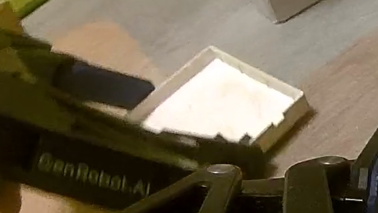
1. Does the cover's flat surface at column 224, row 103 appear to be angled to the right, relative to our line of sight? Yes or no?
No.
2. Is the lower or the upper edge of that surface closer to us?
Lower.
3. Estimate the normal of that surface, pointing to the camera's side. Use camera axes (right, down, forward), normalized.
x=-0.46, y=-0.70, z=-0.55
